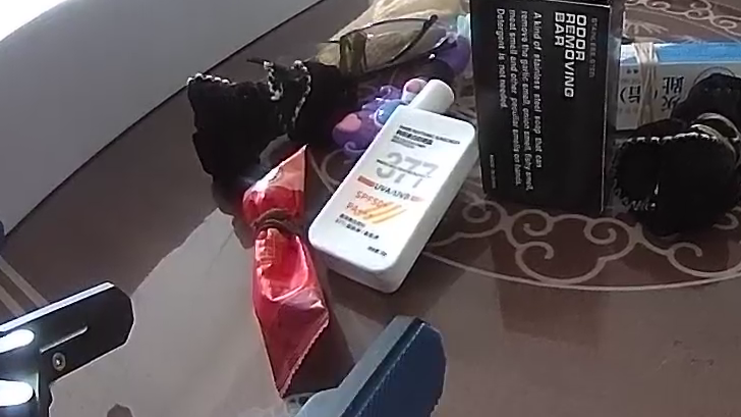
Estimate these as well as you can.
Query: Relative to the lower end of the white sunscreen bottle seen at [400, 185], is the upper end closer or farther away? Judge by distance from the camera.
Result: Farther away.
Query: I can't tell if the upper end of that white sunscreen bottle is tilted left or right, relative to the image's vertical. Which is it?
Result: Right.
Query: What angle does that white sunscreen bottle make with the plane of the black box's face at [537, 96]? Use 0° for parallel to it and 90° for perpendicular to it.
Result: 74 degrees.
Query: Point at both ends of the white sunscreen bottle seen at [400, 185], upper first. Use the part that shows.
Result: [461, 96] and [343, 277]
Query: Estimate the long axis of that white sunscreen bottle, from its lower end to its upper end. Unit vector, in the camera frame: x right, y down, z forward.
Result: x=0.52, y=-0.76, z=0.39
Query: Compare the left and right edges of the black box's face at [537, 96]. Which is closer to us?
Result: Right.
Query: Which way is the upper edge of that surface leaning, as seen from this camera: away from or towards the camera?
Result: Towards.
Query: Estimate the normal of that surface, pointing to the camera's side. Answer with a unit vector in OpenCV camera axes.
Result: x=-0.49, y=0.60, z=-0.63
